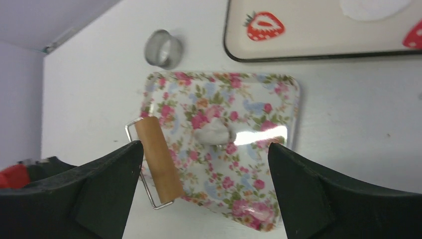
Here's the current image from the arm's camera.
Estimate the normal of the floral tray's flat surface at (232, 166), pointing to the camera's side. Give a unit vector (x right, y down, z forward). (-0.53, -0.11, -0.84)
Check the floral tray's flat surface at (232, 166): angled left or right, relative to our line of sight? left
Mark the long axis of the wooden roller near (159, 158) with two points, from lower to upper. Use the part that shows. (174, 199) and (145, 117)
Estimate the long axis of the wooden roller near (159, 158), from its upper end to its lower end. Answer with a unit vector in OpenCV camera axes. (0.38, 0.91, -0.17)
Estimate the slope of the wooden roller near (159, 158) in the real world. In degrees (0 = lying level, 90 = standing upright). 8 degrees
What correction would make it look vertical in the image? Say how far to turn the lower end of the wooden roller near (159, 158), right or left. turn it 20 degrees left
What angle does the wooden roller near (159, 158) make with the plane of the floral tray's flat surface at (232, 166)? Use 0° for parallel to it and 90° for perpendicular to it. 9 degrees
